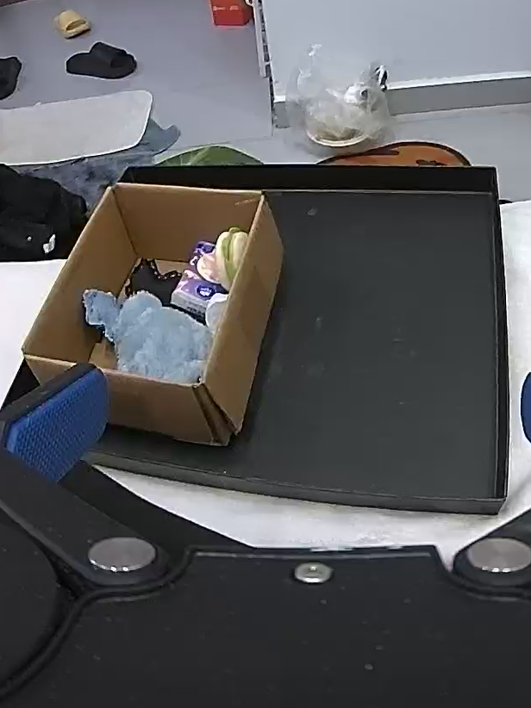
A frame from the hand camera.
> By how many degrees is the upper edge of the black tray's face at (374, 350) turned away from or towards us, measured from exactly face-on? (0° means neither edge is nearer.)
34° away.
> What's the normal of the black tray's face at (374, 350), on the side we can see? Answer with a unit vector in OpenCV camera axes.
[-0.16, -0.55, -0.82]
